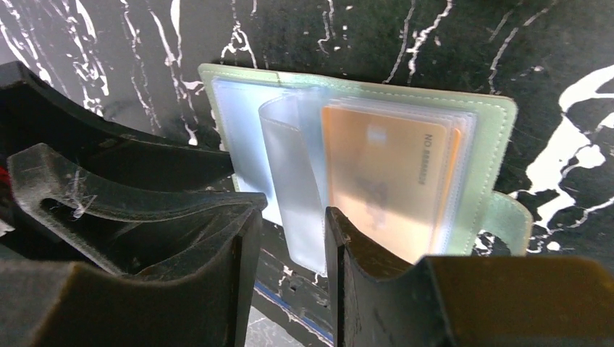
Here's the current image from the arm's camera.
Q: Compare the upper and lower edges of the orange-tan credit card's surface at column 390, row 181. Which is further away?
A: the lower edge
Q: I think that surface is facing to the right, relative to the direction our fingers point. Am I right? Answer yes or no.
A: no
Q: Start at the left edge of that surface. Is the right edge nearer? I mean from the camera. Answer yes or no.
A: yes
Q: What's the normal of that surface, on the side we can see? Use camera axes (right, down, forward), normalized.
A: [-0.49, 0.55, -0.67]
